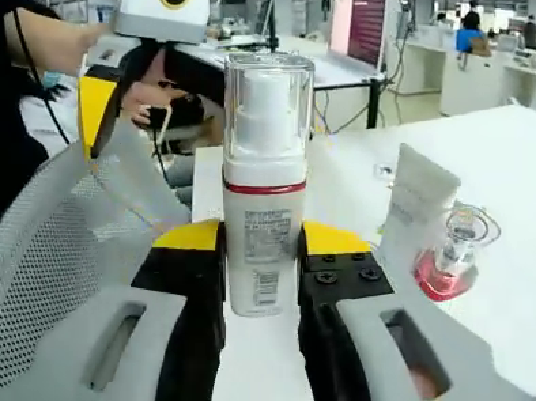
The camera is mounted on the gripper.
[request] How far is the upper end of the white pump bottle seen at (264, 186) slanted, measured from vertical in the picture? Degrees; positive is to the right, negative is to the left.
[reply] 3
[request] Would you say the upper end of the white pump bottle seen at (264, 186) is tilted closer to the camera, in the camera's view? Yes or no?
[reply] Yes
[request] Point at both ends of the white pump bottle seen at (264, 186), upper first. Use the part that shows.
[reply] (272, 53) and (257, 317)
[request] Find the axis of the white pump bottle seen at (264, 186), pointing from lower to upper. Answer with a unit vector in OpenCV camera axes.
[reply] x=0.05, y=-0.87, z=-0.49
